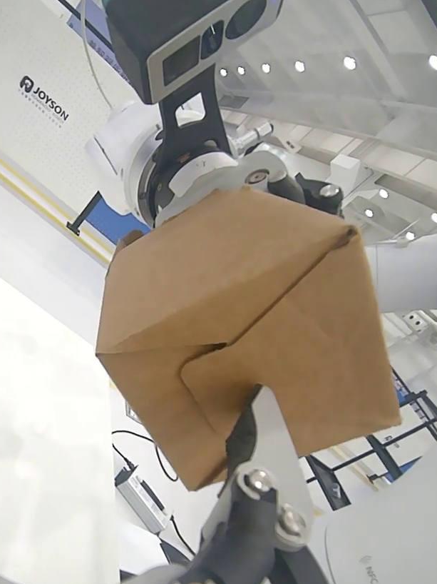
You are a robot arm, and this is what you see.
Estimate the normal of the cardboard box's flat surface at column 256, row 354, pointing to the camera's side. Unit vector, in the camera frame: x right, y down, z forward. x=0.23, y=0.36, z=-0.90
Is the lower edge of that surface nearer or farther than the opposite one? farther
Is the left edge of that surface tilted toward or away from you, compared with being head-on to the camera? toward me
